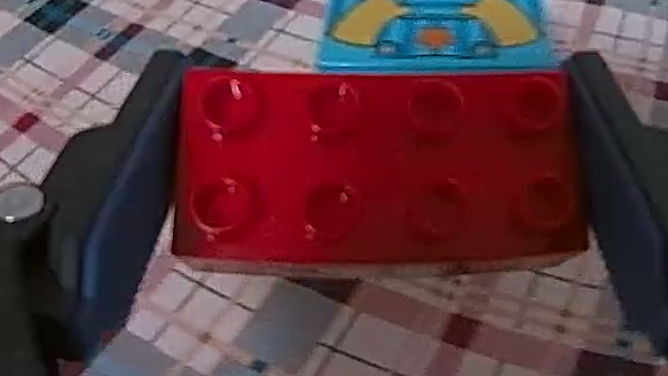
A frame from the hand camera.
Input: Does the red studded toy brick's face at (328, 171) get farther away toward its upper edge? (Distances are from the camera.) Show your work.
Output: Normal (right, down, forward): x=-0.08, y=-0.18, z=-0.98
Result: yes
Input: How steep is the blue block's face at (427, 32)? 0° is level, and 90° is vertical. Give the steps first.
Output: Normal (right, down, forward): x=-0.08, y=-0.62, z=-0.78
Up: x=-0.08, y=-0.62, z=-0.78
Result: 0 deg
